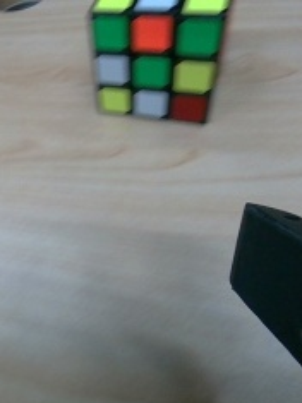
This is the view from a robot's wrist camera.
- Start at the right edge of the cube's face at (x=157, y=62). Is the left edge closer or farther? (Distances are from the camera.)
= farther
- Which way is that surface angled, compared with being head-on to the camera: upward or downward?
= down
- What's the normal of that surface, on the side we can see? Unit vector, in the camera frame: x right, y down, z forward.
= (-0.23, 0.71, -0.66)
